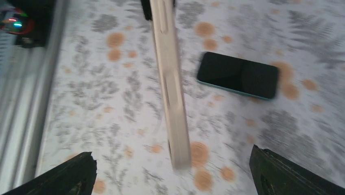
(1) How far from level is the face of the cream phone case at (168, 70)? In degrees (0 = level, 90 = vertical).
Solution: 28°
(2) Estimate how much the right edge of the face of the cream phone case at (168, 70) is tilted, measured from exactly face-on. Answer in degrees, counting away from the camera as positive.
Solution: 1
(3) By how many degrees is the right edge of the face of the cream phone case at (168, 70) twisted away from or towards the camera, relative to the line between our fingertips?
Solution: 5° away
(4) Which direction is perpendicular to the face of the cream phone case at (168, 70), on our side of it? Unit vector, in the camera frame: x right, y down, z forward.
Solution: (0.04, 0.09, -1.00)
